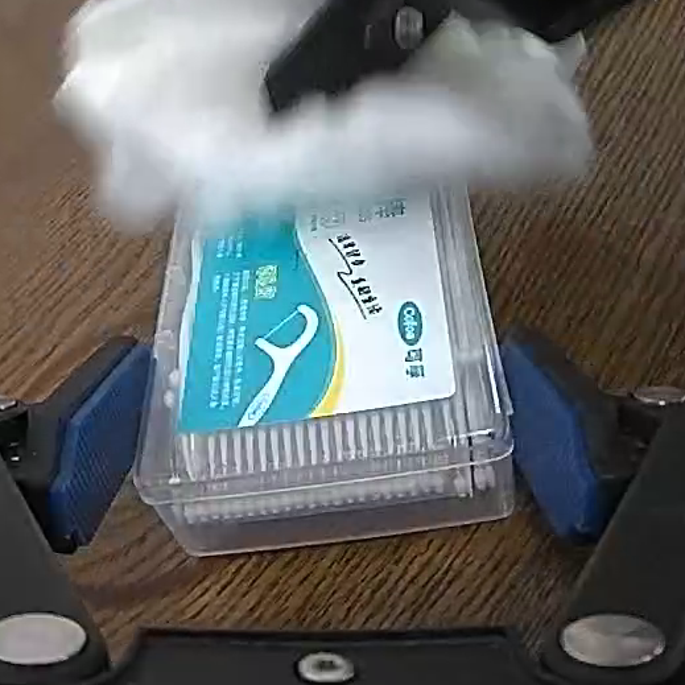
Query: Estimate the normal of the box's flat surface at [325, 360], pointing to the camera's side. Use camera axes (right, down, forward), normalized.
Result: (-0.16, -0.63, -0.76)
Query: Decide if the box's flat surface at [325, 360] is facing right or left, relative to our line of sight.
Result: Left.
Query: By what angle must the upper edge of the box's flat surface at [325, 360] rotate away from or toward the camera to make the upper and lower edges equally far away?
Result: Turn it 39° toward the camera.
